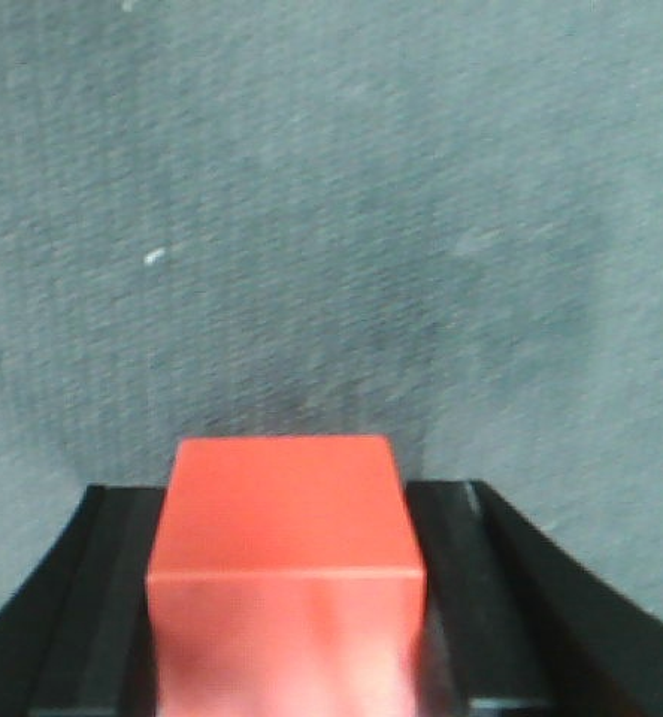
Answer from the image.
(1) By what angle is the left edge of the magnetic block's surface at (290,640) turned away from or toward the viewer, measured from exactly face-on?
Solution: 2° toward.
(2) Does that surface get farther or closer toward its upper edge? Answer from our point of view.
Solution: Closer.
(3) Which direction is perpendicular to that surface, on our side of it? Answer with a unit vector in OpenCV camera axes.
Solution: (0.08, 0.40, -0.91)
